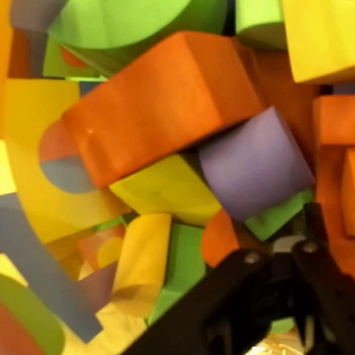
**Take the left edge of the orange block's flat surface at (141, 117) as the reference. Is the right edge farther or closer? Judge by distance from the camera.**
closer

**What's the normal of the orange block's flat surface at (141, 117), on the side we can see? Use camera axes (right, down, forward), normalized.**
(-0.61, 0.21, -0.77)

